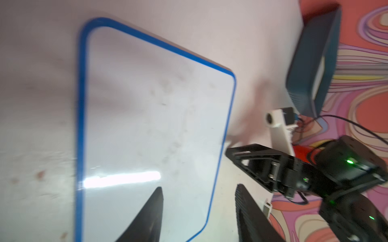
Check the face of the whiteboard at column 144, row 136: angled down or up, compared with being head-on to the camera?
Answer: down
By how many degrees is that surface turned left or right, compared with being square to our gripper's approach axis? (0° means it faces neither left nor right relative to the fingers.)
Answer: right by 41 degrees
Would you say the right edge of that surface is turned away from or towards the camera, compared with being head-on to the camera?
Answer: away from the camera
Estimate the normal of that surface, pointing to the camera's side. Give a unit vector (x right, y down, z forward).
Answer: x=0.65, y=0.25, z=-0.72
